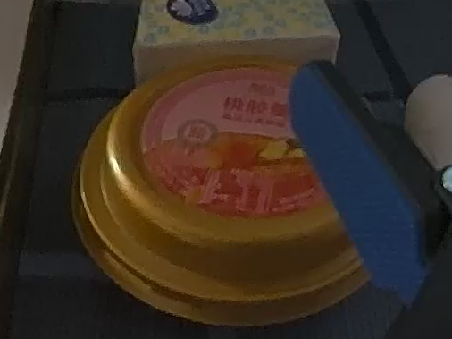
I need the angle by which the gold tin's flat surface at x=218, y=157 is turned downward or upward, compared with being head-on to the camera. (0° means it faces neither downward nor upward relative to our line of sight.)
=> Upward by 44 deg.
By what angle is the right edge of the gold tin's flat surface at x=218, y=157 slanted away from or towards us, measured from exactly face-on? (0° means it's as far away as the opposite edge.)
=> Away from us by 6 deg.
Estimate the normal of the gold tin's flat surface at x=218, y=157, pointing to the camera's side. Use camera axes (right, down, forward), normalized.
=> [0.09, -0.68, -0.73]
